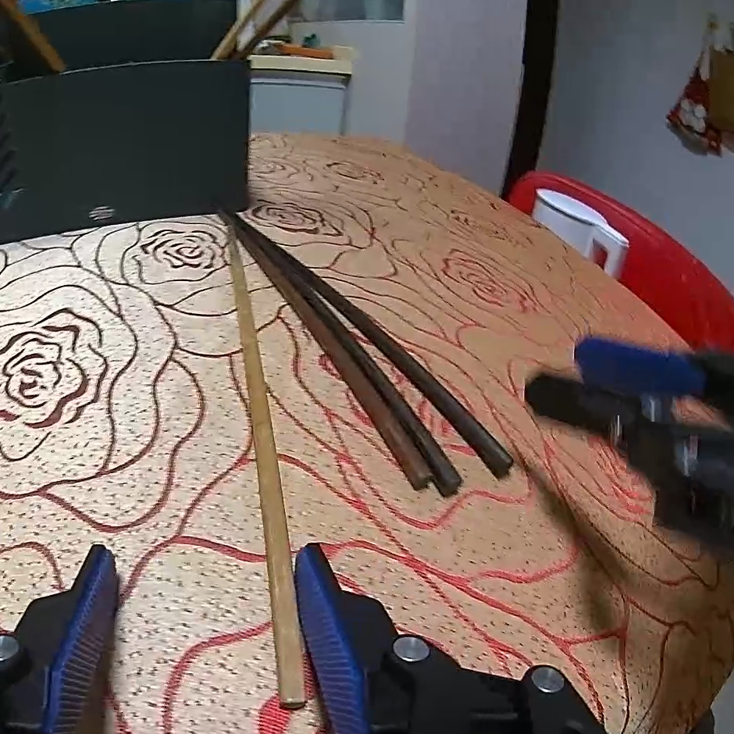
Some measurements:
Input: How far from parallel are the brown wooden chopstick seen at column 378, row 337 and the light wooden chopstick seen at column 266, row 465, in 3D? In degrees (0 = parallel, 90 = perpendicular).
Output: 21 degrees
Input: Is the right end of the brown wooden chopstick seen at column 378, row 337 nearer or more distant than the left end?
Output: nearer
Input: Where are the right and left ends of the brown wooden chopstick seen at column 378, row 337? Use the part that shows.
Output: column 508, row 471 and column 233, row 217
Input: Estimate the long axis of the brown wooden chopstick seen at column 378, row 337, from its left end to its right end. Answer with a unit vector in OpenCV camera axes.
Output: [0.58, 0.58, -0.58]
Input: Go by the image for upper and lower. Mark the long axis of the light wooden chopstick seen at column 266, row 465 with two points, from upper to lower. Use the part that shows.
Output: column 229, row 222 and column 293, row 708
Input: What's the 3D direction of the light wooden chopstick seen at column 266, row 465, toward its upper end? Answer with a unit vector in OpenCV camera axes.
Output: [-0.26, -0.62, 0.74]
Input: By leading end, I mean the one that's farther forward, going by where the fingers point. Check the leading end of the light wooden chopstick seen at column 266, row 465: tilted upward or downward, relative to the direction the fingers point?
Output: up
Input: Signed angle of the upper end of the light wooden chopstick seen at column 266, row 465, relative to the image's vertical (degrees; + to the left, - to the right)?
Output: 8
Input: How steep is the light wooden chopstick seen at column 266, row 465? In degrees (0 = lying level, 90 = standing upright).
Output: 0 degrees
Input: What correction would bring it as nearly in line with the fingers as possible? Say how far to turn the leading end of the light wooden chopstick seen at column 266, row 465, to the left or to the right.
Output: 0 degrees
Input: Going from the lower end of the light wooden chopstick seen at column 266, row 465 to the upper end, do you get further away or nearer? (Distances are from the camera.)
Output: further away
